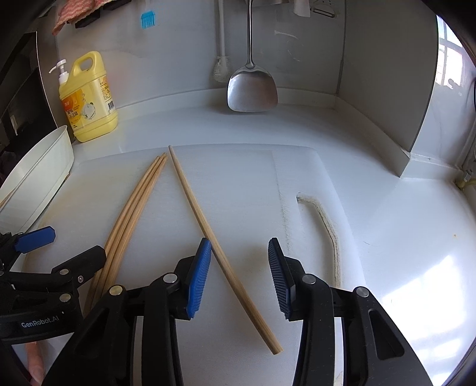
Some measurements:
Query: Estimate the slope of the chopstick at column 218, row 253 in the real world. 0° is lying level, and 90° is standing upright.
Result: 1 degree.
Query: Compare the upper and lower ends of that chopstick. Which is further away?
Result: Upper.
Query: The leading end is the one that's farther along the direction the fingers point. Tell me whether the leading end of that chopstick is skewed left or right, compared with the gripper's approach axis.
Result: Left.
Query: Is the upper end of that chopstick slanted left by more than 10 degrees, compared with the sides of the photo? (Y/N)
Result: Y
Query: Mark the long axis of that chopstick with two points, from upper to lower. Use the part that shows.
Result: column 169, row 146 and column 278, row 353
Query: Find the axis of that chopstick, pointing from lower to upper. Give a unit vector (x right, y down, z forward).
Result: [-0.47, -0.64, 0.61]
